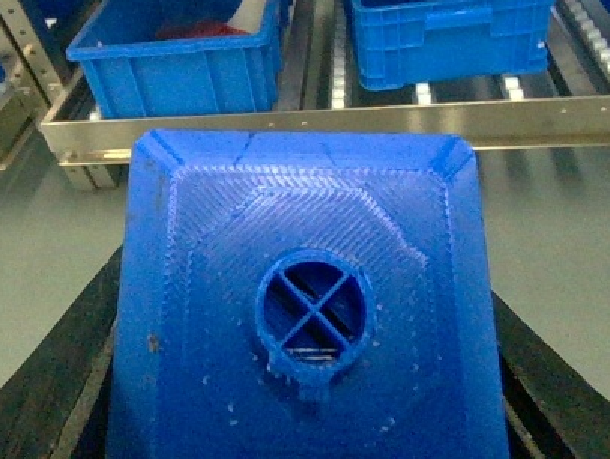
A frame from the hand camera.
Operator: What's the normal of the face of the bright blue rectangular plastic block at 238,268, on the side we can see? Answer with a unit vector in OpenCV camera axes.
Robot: x=0.06, y=-0.01, z=-1.00
